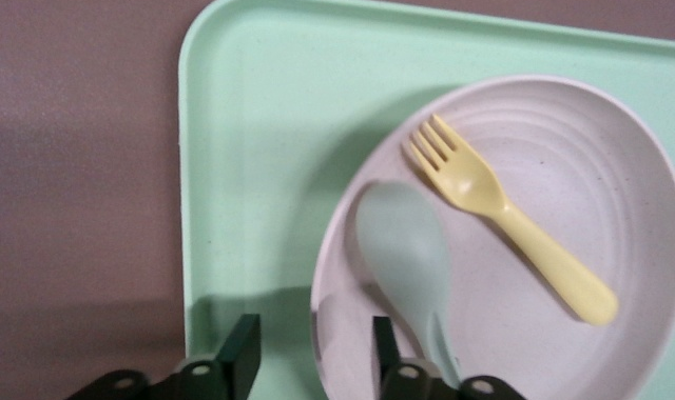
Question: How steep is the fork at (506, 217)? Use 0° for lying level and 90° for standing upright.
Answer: 1 deg

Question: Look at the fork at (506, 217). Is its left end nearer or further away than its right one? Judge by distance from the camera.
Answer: nearer

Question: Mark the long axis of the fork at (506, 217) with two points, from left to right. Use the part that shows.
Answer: (415, 131) and (613, 319)

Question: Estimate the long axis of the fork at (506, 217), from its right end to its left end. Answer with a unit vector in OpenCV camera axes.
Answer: [-0.74, -0.61, -0.28]

